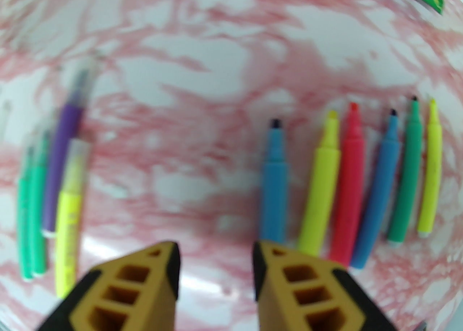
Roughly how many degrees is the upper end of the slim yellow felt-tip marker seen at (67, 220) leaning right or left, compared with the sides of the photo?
6 degrees right
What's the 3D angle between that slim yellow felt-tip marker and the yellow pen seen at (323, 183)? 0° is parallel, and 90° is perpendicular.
1 degree
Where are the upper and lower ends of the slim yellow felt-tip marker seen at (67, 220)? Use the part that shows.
(81, 140) and (65, 298)
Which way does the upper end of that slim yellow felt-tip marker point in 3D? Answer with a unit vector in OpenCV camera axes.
(0.23, -0.97, 0.03)
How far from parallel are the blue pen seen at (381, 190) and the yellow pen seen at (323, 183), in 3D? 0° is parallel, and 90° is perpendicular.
5 degrees
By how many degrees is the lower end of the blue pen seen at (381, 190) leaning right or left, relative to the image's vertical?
14 degrees left
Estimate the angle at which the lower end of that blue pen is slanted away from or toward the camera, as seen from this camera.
5 degrees toward
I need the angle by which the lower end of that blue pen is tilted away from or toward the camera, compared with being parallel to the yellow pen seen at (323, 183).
3 degrees toward
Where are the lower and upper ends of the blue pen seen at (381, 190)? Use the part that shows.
(355, 267) and (393, 109)
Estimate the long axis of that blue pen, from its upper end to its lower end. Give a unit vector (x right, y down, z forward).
(-0.29, 0.96, -0.03)
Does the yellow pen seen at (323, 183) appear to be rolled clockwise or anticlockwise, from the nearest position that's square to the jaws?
clockwise
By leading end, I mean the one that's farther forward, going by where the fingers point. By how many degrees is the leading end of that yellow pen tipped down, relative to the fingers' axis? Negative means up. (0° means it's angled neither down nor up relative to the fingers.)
-54
